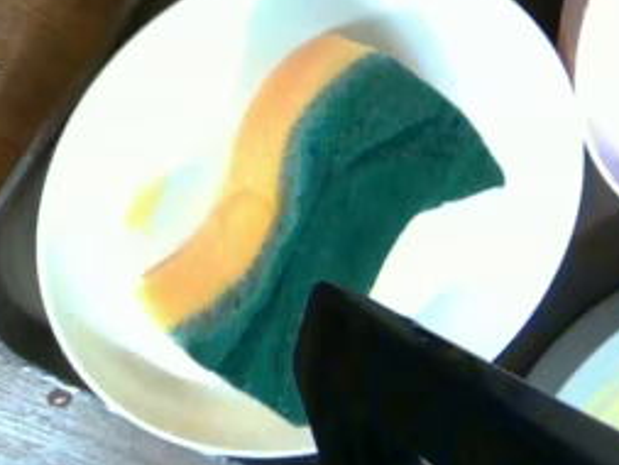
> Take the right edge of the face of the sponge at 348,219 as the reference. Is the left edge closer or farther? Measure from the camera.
closer
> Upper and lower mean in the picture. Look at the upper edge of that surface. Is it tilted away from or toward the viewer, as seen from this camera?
toward the viewer
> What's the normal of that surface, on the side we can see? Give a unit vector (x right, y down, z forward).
[0.41, 0.39, -0.82]
